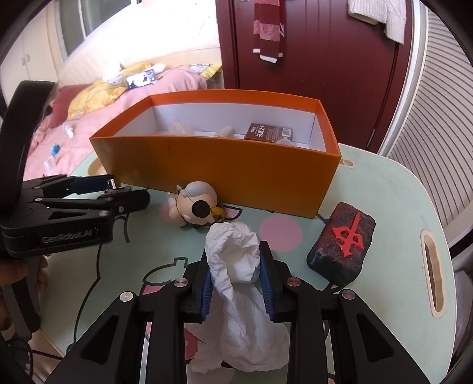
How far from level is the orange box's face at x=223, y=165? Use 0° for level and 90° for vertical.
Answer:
88°
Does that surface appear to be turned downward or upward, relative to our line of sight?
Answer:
Downward
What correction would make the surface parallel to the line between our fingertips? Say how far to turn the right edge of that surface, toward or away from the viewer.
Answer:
Turn it 15° away from the viewer
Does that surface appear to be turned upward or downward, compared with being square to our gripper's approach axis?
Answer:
Downward
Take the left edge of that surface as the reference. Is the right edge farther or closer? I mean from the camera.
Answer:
Closer
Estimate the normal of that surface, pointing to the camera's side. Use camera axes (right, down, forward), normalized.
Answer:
[-0.26, 0.71, -0.65]
